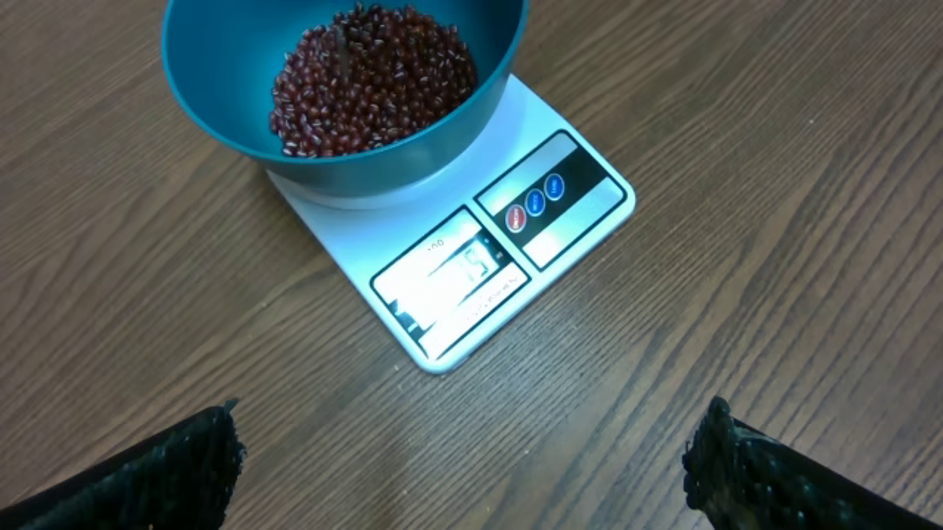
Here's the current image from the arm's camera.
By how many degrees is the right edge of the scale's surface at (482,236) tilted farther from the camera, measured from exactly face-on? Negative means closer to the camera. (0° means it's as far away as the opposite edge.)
0
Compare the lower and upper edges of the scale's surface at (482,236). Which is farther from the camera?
upper
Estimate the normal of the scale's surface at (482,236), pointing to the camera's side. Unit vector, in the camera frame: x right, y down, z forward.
(-0.02, -0.27, -0.96)
